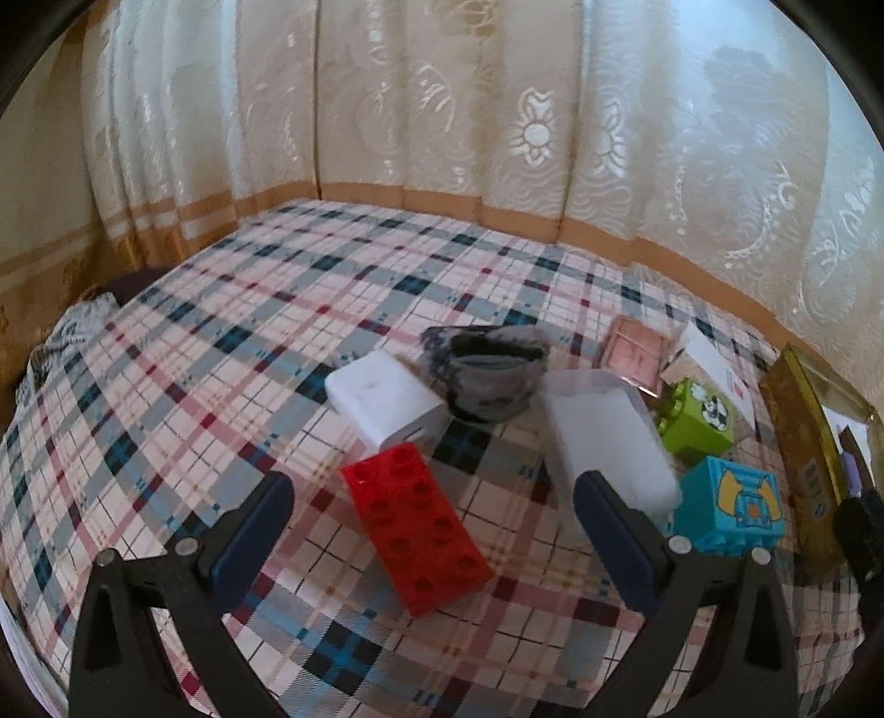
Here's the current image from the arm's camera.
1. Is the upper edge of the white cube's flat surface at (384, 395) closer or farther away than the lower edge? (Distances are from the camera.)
Farther away.
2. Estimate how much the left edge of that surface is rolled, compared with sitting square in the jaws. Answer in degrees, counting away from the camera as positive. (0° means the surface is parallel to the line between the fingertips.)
1
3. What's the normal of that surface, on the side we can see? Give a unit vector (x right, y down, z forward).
[0.03, -0.70, -0.71]
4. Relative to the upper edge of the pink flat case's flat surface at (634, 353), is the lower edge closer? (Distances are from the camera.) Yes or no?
Yes.
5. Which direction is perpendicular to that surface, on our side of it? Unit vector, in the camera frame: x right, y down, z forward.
[0.05, -0.74, -0.67]
